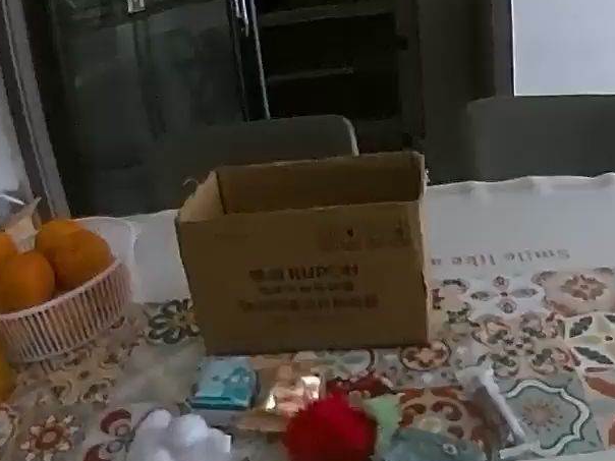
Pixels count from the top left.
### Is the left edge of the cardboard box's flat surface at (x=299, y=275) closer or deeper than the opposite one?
deeper

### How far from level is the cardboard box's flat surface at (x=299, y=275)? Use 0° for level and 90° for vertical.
90°

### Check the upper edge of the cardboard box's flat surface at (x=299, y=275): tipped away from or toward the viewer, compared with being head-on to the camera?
toward

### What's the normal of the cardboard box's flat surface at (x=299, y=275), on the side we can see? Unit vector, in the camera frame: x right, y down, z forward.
x=-0.16, y=0.44, z=-0.88

